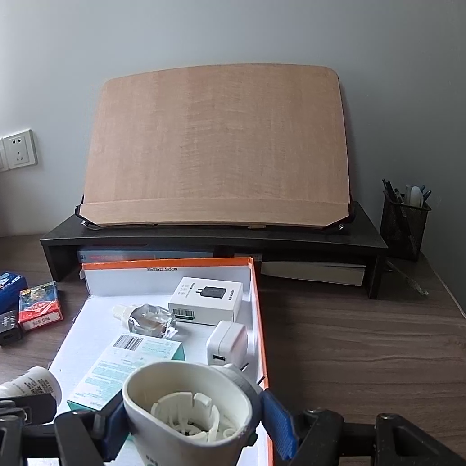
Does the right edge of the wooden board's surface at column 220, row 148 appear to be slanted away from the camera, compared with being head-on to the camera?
no
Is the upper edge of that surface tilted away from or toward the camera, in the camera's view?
away
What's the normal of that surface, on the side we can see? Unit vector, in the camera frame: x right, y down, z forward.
x=-0.11, y=-0.19, z=-0.97
